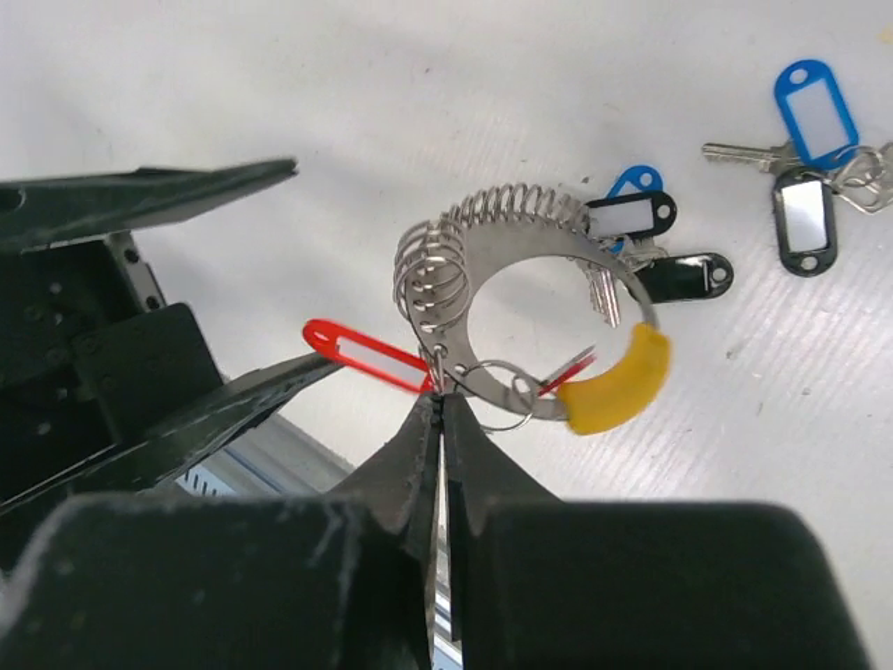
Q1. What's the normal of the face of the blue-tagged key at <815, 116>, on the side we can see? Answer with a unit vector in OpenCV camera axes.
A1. x=-0.44, y=0.13, z=-0.89

